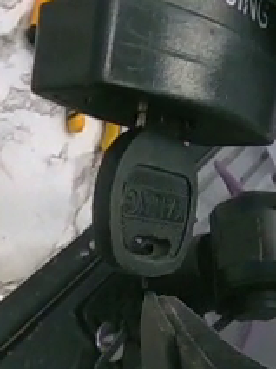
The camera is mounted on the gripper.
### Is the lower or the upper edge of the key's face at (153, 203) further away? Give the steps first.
Normal (right, down, forward): x=0.70, y=0.10, z=-0.71
Result: Lower

